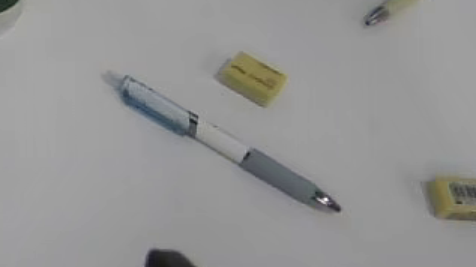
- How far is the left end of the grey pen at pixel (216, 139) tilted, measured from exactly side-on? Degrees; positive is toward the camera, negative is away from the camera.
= -7
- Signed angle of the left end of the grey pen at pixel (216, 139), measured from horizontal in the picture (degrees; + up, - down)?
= 30
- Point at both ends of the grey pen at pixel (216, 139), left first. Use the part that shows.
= (104, 75) and (339, 211)
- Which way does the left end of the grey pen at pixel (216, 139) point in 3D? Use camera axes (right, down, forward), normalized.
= [-0.85, -0.51, 0.10]
